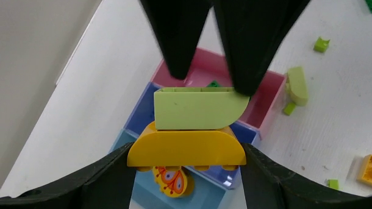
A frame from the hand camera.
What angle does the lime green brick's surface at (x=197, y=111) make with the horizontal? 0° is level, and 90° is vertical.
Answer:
36 deg.
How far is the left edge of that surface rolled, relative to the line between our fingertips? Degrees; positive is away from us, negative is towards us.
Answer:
-1
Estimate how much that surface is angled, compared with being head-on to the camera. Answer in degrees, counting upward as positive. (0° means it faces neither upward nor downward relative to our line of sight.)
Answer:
-13
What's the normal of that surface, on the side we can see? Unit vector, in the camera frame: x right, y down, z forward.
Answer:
[-0.03, 0.20, -0.98]
